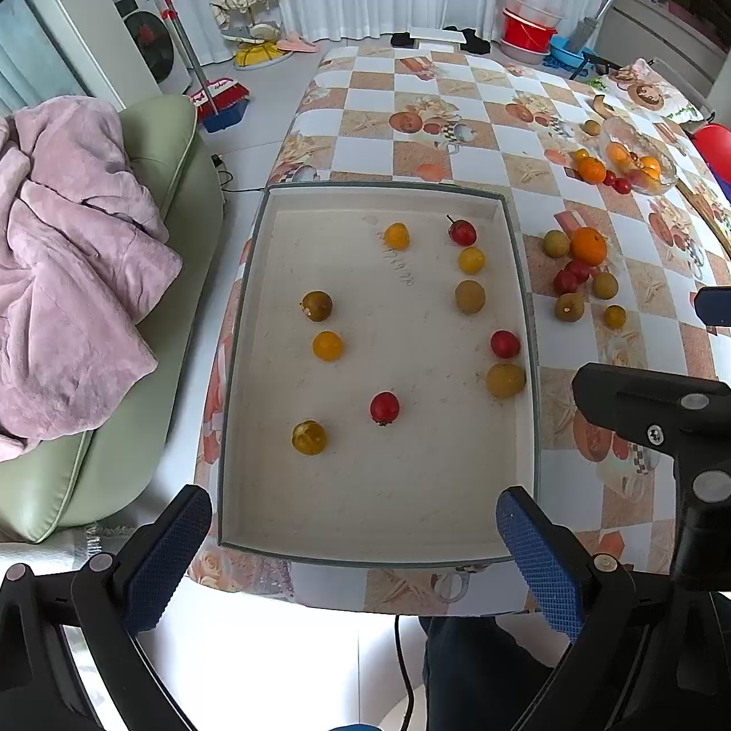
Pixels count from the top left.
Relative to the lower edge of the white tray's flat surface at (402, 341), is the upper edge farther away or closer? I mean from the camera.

Farther away.

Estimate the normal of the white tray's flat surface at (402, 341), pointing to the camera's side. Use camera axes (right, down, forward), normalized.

(-0.02, -0.29, -0.96)

